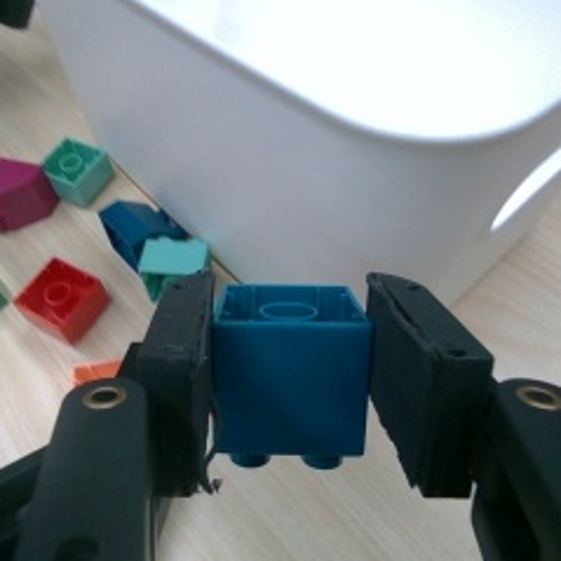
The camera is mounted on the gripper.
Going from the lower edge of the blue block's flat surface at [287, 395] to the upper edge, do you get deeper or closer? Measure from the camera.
Closer
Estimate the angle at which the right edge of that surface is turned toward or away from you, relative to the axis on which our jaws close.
2° toward me
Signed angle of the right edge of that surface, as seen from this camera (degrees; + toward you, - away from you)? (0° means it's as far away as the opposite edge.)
-3
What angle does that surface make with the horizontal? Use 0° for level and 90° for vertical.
45°
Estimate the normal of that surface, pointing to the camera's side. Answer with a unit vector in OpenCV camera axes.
(0.04, 0.20, -0.98)
